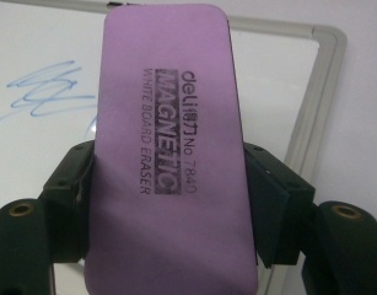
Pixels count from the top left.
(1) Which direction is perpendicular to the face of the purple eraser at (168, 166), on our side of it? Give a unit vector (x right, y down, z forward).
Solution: [0.13, -0.27, -0.95]
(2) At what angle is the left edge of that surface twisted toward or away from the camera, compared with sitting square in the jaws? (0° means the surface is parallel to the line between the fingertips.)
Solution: 4 degrees away from the camera.
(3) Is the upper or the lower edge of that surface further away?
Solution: The upper edge.
